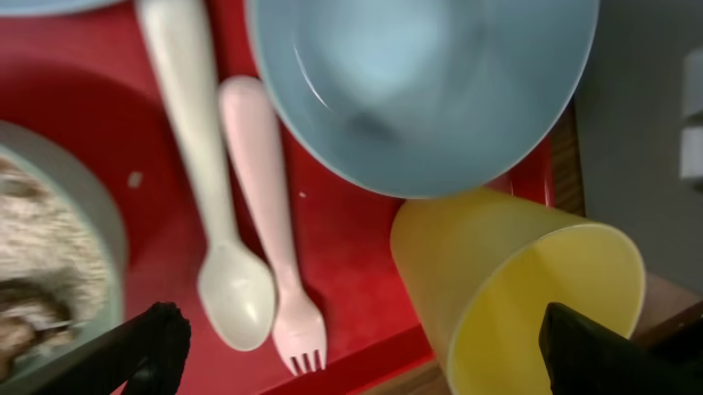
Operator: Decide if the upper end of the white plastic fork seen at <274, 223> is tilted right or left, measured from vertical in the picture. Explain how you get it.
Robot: Ends: upper <238, 76>; lower <311, 372>
Result: left
